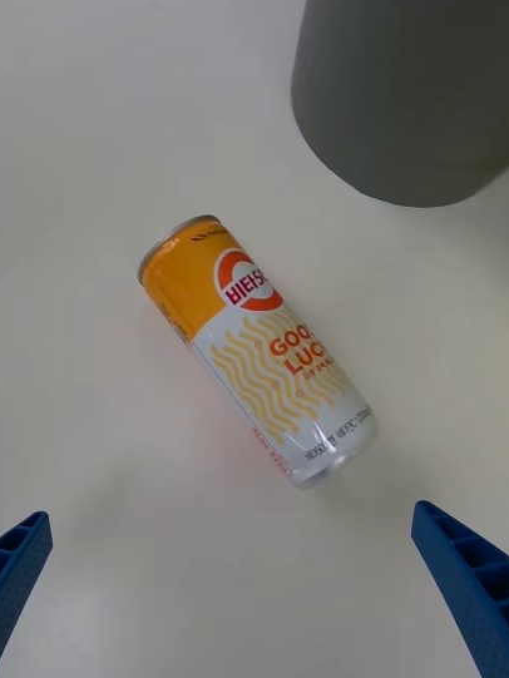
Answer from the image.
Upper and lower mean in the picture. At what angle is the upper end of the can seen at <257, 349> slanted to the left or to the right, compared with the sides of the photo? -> 37° left.
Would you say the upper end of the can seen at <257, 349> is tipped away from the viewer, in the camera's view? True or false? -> True.
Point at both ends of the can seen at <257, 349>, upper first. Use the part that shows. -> <170, 232> and <342, 464>
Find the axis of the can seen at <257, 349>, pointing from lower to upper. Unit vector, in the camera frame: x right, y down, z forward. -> (-0.59, -0.79, 0.17)
